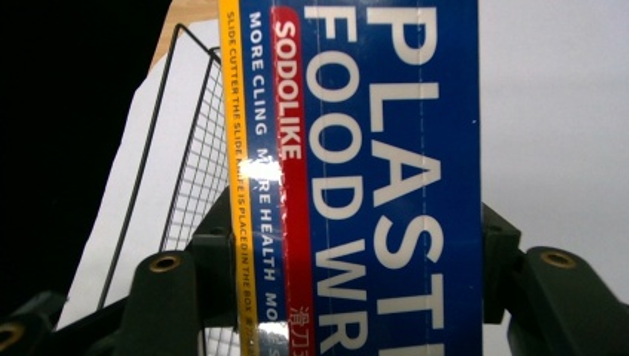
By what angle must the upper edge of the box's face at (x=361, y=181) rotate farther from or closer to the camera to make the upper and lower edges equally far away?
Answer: turn it 7 degrees farther from the camera
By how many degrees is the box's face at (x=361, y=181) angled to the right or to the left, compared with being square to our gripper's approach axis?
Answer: 1 degree right
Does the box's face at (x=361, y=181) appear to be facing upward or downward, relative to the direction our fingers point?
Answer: up
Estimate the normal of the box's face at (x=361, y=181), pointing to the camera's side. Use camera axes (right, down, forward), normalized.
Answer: [0.02, 0.10, -0.99]
